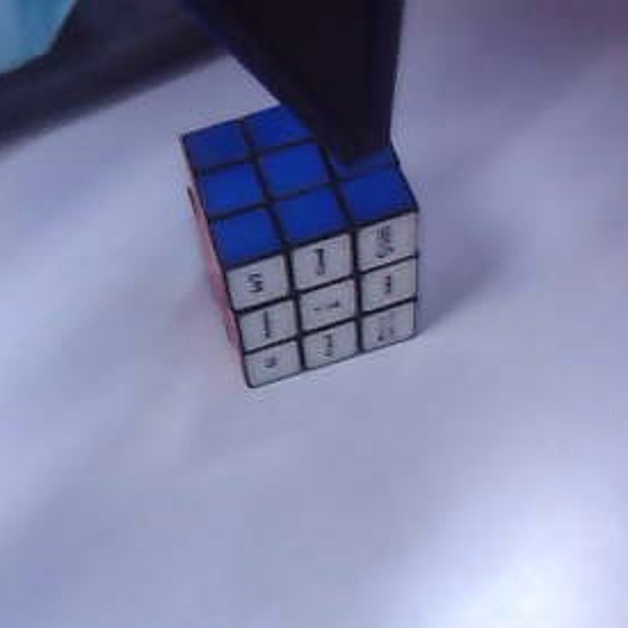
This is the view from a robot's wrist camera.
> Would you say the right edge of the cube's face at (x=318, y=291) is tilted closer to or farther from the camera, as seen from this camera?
Farther from the camera.
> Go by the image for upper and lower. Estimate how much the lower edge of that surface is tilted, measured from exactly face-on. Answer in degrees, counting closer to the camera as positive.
-44
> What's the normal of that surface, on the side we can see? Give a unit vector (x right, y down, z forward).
[0.29, 0.68, -0.67]
